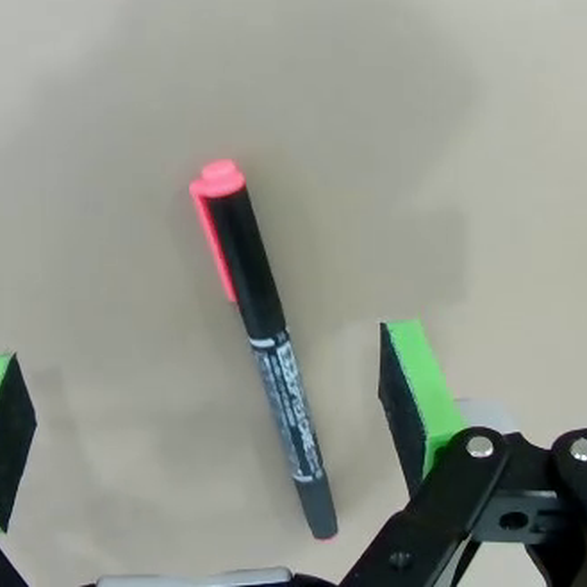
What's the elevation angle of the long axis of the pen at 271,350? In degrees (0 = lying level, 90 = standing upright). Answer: 1°
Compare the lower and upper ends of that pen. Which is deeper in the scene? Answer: the lower end
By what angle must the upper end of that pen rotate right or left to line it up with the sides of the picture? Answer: turn it 18° right
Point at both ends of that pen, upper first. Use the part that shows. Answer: 210,163 and 330,538
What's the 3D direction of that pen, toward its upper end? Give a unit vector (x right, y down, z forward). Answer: (-0.24, -0.83, -0.50)
